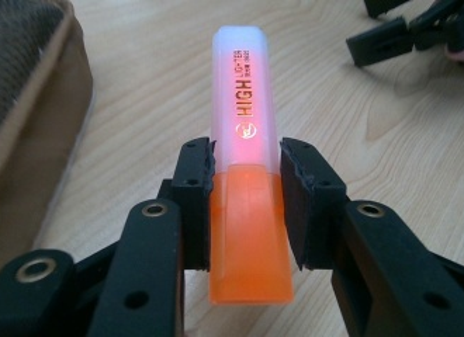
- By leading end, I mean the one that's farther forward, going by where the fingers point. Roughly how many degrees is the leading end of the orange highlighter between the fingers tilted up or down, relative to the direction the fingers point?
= up by 45°
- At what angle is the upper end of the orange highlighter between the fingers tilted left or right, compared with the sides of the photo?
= left by 3°
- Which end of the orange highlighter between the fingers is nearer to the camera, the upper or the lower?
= lower
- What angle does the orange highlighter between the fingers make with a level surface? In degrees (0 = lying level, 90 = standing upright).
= 7°
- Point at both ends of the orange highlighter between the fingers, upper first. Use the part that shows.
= (x=238, y=26) and (x=251, y=303)
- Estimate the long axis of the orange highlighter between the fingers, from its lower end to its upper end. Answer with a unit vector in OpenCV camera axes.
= (-0.02, -0.89, 0.46)
